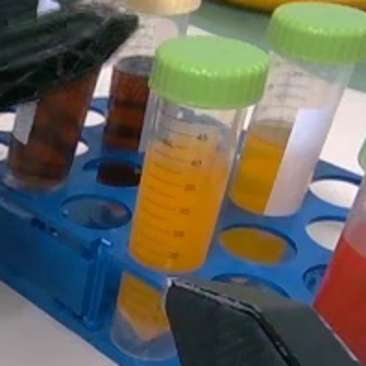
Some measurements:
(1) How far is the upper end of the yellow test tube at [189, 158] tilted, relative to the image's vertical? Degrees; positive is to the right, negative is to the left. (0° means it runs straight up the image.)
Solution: 13
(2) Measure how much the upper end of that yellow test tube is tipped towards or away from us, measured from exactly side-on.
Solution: 26 degrees towards
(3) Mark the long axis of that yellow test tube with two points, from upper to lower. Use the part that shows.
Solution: [217, 37] and [163, 271]
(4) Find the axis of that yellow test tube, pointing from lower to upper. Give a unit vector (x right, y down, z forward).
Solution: (0.17, -0.87, -0.45)
